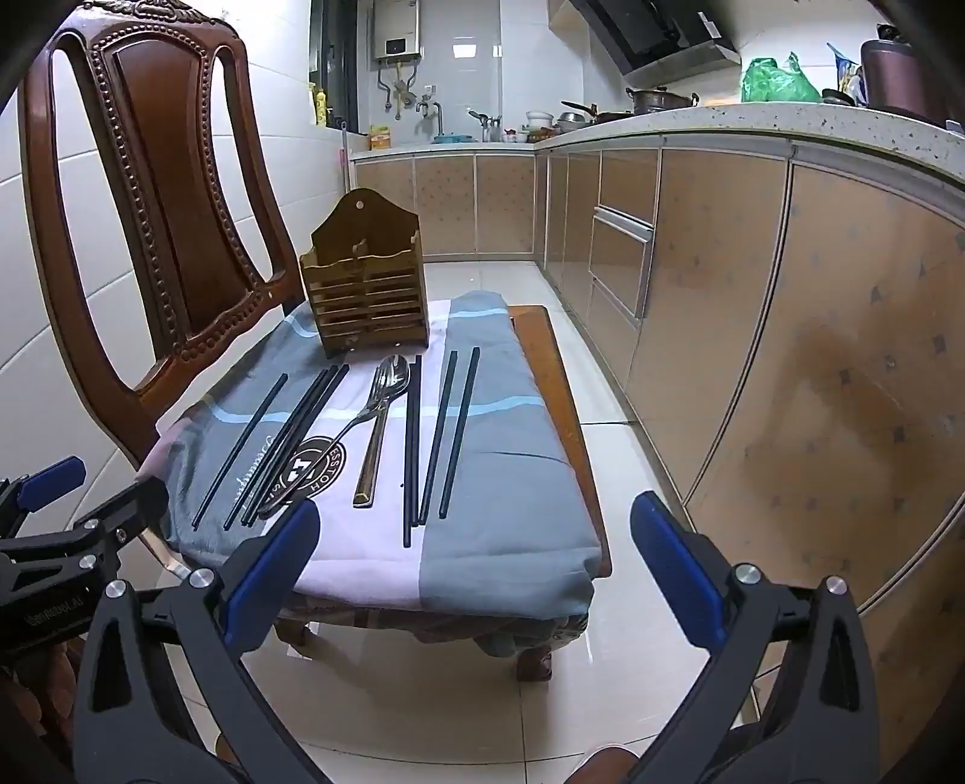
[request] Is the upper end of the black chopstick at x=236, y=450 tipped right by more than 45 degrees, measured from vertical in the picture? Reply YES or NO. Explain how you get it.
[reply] Ends: upper x=286, y=374; lower x=192, y=528
Result: NO
